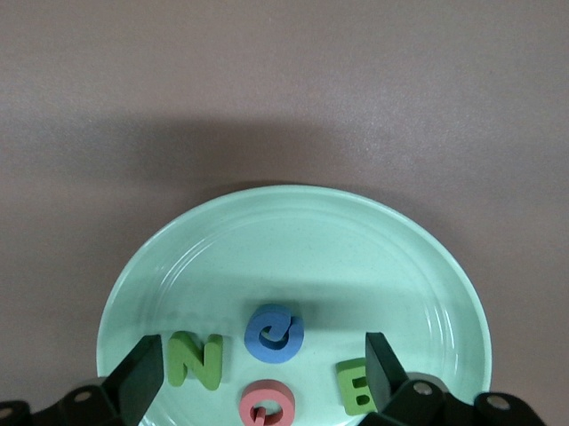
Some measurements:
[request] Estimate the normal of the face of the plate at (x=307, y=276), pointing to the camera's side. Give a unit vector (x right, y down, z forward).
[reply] x=-0.02, y=0.22, z=-0.98
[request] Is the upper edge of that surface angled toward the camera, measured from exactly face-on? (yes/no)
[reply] Yes
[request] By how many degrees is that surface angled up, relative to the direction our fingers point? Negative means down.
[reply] -6
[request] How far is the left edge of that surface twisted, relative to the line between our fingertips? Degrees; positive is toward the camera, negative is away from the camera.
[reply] -1
